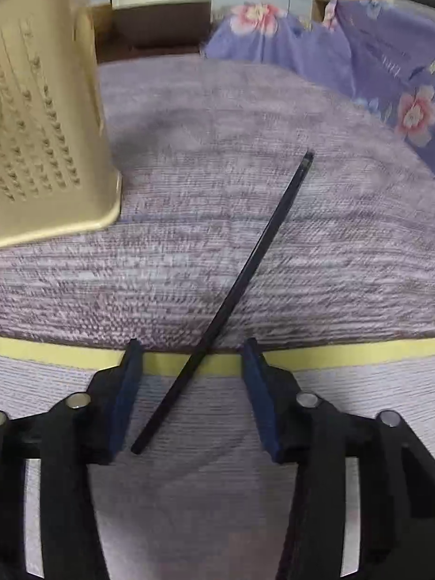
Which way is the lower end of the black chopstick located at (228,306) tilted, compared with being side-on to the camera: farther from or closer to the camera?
closer to the camera
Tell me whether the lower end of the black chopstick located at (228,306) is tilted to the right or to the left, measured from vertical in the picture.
to the left
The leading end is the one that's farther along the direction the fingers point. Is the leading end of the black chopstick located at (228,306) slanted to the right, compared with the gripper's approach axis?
yes
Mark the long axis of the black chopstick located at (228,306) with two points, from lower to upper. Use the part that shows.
(134,453) and (311,151)
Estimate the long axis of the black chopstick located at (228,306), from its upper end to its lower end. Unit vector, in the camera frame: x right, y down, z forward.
(-0.47, 0.75, -0.46)
